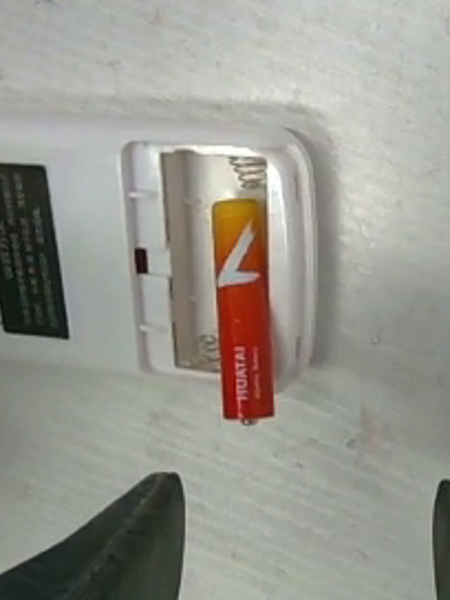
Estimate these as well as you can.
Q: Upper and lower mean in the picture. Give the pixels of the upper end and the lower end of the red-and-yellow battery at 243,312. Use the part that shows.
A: 237,199 and 248,422
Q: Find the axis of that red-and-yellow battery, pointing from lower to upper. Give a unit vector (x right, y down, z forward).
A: (-0.05, -1.00, -0.02)
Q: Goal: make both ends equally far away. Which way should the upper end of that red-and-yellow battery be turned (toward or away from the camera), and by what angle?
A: Turn it away from the camera by 2 deg.
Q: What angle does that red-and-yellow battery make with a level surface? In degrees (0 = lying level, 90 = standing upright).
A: 15 deg.
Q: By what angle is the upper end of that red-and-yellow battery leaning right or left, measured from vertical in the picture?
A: Left by 3 deg.
